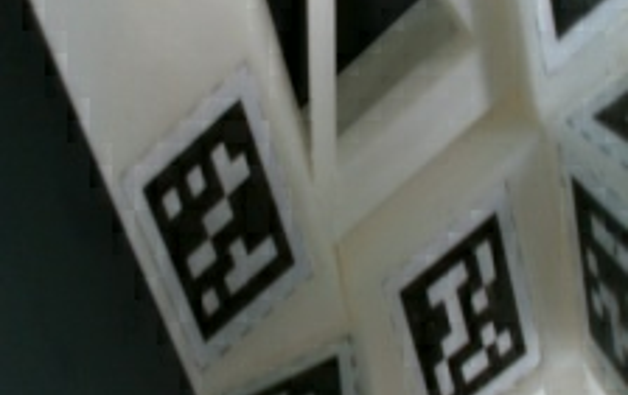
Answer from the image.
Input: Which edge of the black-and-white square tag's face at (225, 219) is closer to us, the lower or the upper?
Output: The upper edge
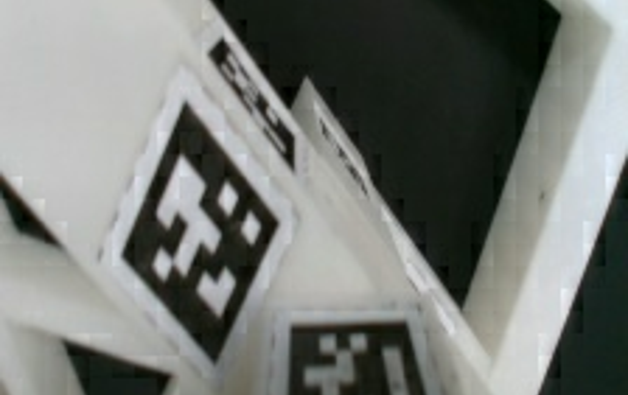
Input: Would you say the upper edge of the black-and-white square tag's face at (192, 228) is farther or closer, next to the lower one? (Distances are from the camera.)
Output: Closer
